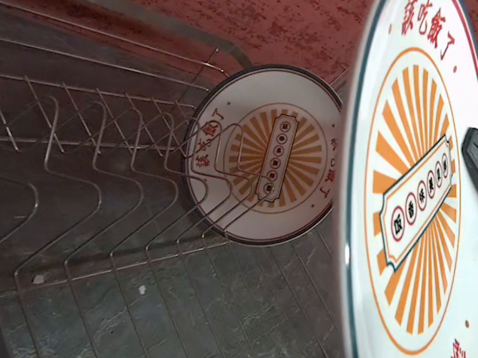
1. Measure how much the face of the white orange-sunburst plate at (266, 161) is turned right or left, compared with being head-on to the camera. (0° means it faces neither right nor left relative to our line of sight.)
20 degrees left
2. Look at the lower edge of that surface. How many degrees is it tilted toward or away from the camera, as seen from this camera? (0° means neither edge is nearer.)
13 degrees toward
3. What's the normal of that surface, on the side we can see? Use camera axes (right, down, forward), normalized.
(-0.38, -0.19, -0.91)
